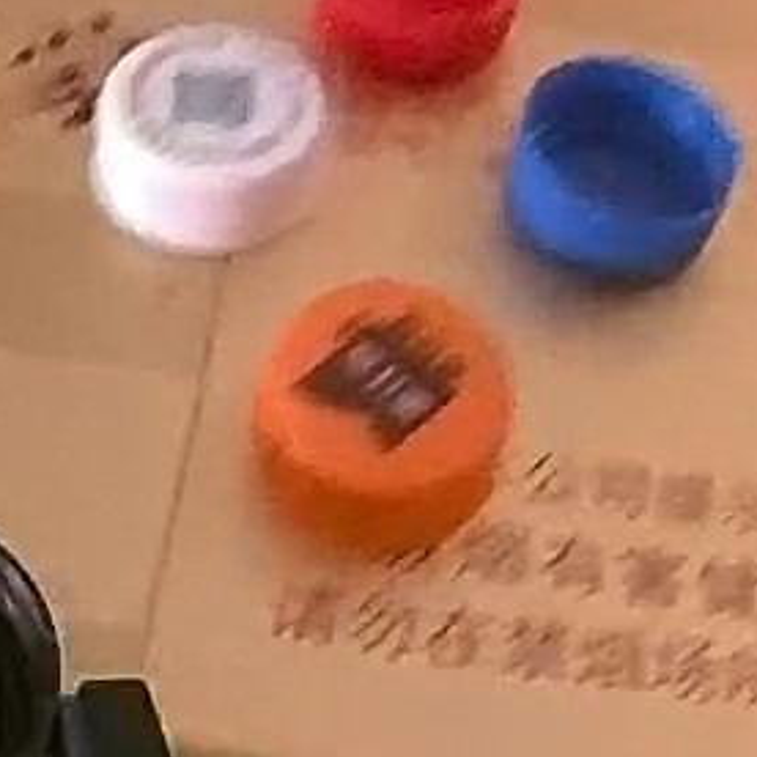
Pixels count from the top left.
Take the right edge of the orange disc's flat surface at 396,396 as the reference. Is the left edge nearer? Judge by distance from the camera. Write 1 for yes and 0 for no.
1
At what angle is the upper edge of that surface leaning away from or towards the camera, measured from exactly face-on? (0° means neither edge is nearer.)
33 deg away.
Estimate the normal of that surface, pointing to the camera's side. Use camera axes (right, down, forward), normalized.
[0.12, -0.55, -0.82]
